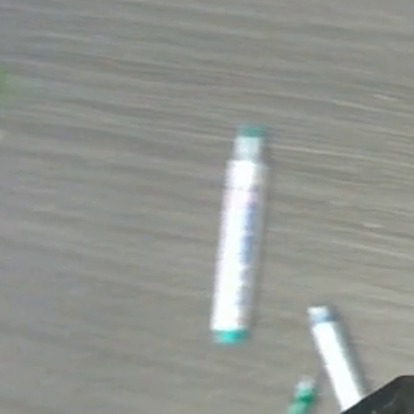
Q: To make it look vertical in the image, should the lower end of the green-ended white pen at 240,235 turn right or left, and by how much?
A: turn it right by 7 deg
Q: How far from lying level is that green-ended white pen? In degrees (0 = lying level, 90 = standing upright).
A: 2 deg
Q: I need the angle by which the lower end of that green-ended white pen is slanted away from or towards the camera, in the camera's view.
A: towards the camera by 6 deg
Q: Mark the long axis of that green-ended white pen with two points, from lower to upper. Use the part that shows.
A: 227,343 and 253,125
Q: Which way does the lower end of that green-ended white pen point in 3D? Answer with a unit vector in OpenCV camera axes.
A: (-0.13, 0.98, -0.13)
